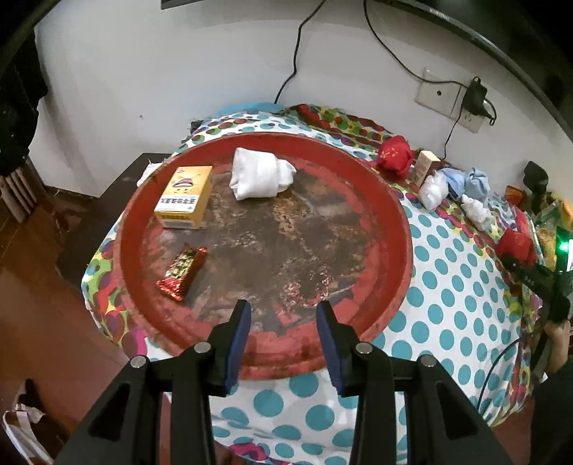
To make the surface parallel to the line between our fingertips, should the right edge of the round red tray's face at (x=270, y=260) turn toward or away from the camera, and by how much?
Turn it 2 deg toward the camera.
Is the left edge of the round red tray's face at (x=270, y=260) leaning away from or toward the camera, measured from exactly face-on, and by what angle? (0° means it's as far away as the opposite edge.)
0 deg.
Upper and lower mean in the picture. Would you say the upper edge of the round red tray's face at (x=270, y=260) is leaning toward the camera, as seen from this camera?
No.
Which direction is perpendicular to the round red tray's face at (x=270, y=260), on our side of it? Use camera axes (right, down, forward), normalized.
[0.07, -0.62, -0.78]
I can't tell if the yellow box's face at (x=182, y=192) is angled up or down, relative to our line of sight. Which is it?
Up.
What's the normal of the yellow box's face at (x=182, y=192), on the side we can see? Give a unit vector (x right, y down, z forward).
[0.10, -0.61, -0.79]
